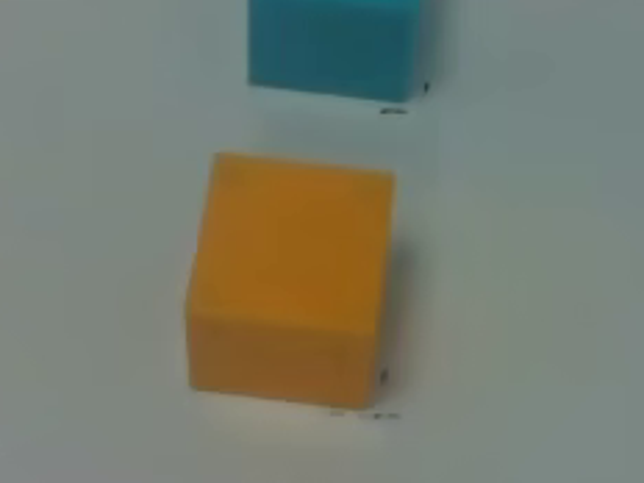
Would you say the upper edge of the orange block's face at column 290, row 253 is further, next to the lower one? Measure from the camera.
Yes

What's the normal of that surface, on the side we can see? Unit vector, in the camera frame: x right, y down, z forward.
x=0.01, y=-0.50, z=-0.87

